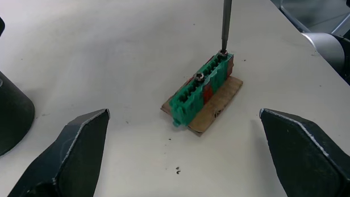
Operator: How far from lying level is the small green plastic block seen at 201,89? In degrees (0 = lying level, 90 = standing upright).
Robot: 1°.
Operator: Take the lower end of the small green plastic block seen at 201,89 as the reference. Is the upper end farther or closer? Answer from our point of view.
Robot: Farther.
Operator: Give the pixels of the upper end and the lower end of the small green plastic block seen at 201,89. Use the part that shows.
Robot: 231,54 and 172,123
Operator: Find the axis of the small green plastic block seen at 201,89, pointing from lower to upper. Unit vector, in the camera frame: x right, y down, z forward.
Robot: [0.62, -0.68, 0.39]
